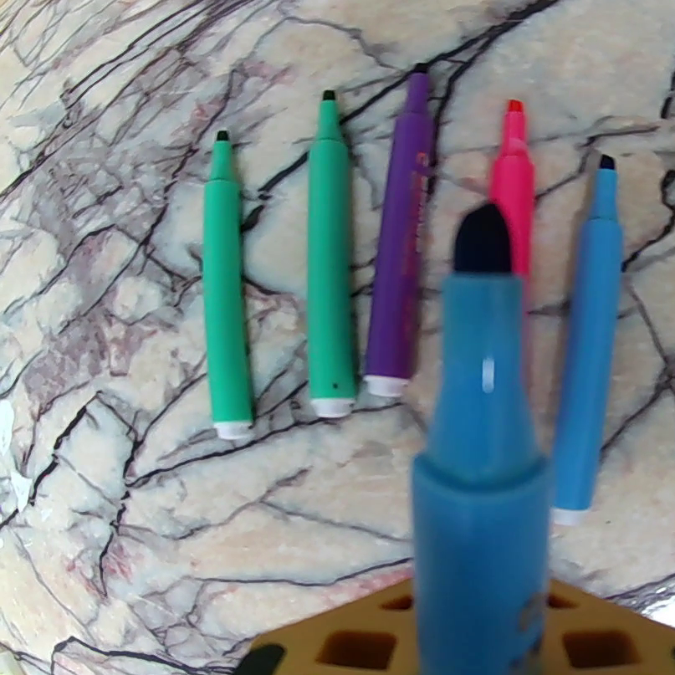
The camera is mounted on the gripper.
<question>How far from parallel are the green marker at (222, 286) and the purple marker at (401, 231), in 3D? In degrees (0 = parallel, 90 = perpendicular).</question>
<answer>13°</answer>
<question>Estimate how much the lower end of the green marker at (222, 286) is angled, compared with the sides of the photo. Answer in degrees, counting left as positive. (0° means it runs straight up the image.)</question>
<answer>-3</answer>
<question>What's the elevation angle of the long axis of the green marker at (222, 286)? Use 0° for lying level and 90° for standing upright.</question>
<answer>1°</answer>
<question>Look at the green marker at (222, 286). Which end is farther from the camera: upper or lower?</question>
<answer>Upper</answer>
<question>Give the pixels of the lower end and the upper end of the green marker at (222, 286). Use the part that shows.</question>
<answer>(236, 439) and (223, 131)</answer>
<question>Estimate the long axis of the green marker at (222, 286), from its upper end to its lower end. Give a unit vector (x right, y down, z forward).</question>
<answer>[0.11, 0.98, -0.17]</answer>
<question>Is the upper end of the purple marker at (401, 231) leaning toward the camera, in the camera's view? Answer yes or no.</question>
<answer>No</answer>
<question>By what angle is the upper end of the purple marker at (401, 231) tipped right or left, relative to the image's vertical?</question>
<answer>Right by 6°</answer>
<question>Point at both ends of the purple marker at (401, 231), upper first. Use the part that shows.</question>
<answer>(420, 66) and (387, 397)</answer>
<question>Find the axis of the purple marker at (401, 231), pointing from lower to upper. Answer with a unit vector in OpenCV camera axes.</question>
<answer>[0.10, -0.99, 0.08]</answer>
